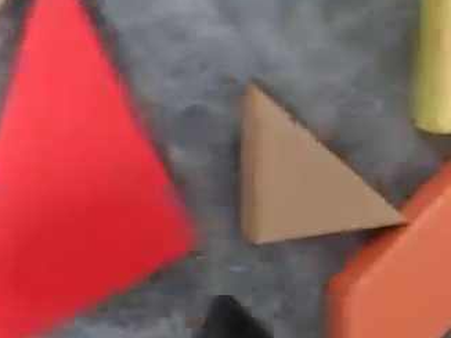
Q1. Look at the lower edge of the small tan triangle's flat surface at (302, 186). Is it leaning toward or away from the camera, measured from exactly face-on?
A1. Away.

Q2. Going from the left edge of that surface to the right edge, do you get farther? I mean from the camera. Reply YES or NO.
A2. YES

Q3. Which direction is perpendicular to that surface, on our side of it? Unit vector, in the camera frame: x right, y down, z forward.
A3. [0.29, 0.15, -0.95]

